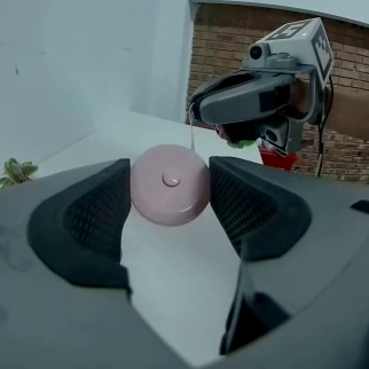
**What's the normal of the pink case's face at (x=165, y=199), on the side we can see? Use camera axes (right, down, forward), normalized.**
[0.14, -0.21, -0.97]

